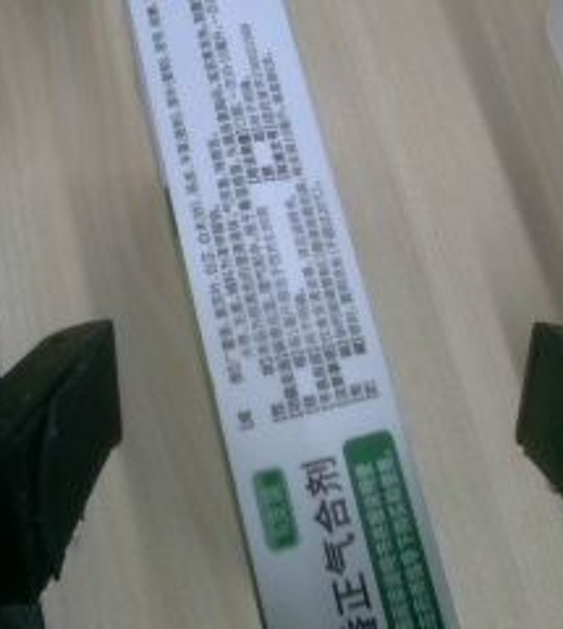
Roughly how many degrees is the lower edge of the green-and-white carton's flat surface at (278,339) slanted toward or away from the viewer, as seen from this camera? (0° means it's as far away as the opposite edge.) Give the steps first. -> Normal (right, down, forward): [0.10, -0.18, -0.98]
Result: Toward by 8°
